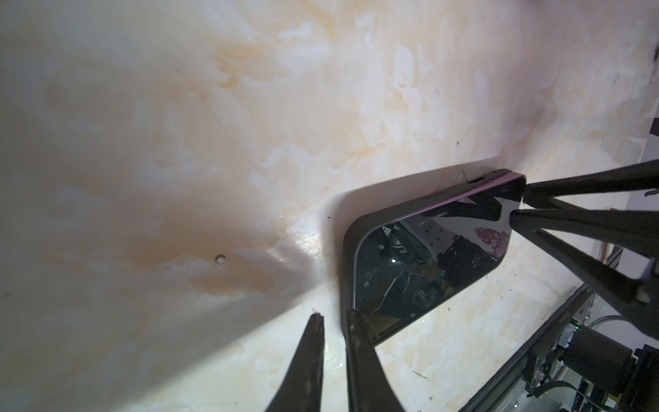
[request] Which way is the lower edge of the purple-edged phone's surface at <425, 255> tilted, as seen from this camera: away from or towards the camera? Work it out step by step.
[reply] Normal (right, down, forward): (0.47, 0.30, -0.83)
Result: away
